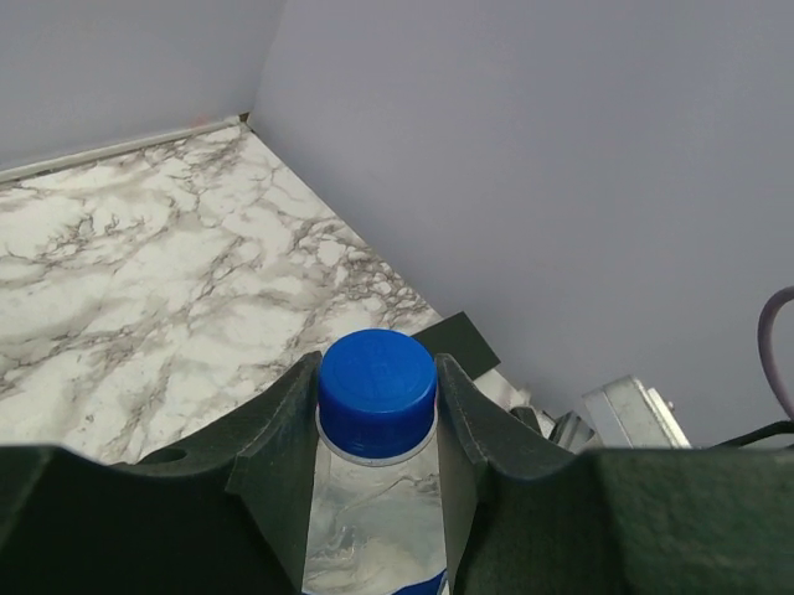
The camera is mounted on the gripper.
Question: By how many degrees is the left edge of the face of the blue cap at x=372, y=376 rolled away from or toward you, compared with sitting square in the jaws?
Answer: toward me by 2°

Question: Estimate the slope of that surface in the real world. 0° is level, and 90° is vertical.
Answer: 27°

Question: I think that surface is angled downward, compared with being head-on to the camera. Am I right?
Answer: no

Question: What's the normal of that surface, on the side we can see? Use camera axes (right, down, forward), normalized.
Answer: [0.03, -0.73, -0.68]

